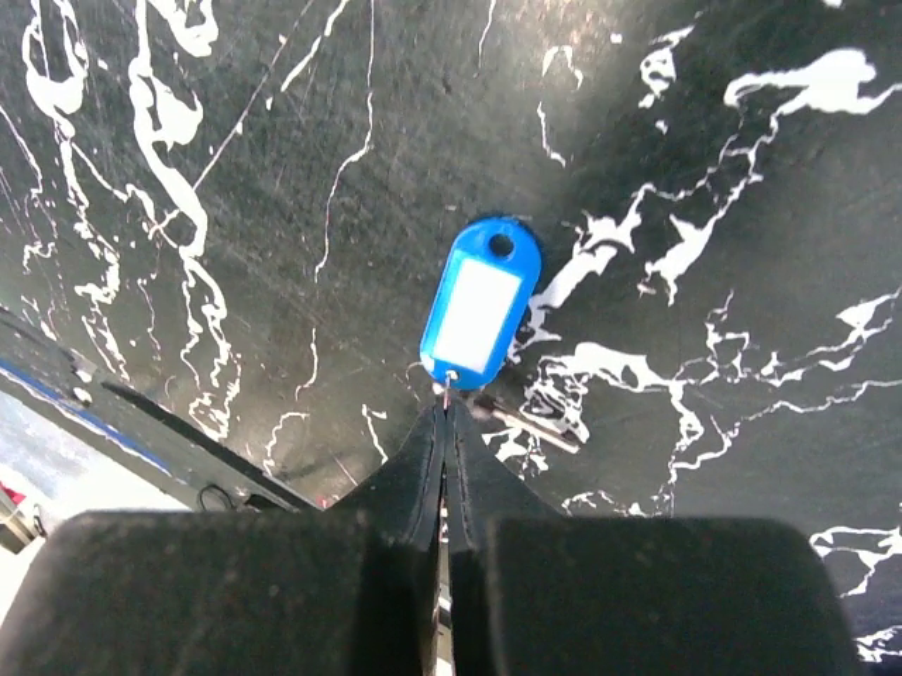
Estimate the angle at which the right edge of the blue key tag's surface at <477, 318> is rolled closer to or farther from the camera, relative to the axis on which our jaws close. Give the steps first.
Normal (right, down, forward): [-0.13, 0.52, -0.84]
Line between the fingertips: [1.00, 0.00, 0.00]
Result: Closer to the camera by 7°

